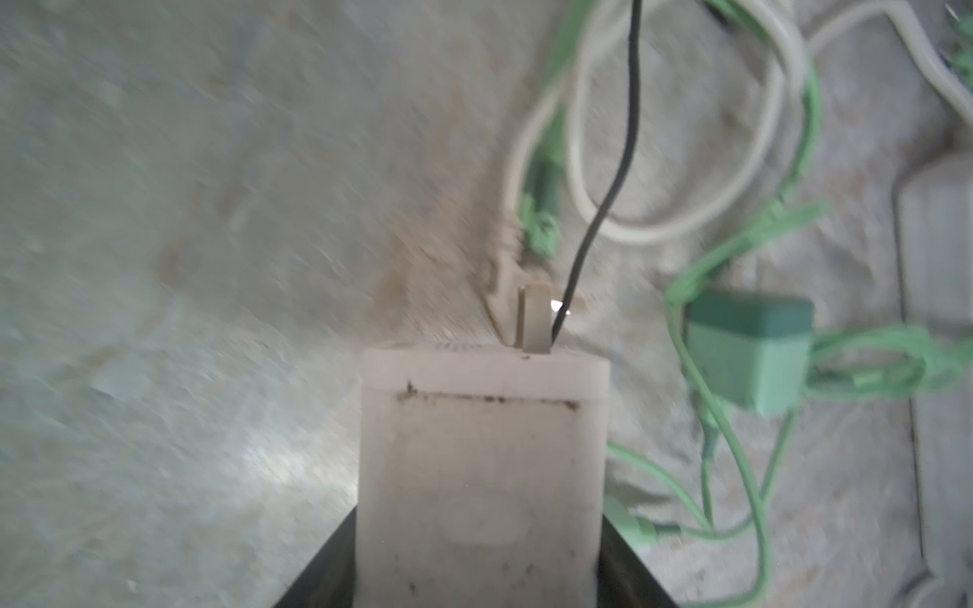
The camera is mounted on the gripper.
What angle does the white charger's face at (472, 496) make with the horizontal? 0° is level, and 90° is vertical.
14°.

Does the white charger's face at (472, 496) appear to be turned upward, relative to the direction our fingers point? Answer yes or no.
Yes.

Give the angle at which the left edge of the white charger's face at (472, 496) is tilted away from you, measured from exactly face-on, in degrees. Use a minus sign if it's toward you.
-2

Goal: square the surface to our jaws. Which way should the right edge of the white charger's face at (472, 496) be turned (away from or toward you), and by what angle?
Turn it 1° toward me.

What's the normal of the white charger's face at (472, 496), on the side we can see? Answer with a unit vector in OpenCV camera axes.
(0.08, 0.01, -1.00)

